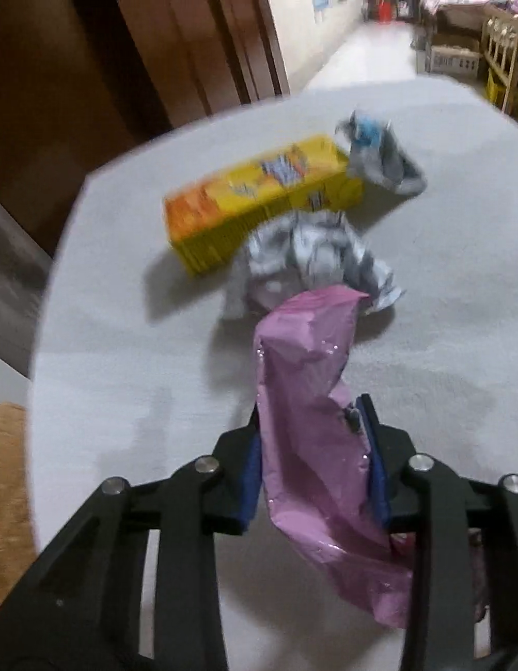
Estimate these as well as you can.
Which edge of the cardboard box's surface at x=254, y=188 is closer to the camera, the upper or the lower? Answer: Lower
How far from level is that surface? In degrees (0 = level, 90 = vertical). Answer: 4°
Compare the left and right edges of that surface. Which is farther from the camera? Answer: Left
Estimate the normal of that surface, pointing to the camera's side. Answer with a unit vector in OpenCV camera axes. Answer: (-0.22, -0.45, -0.86)
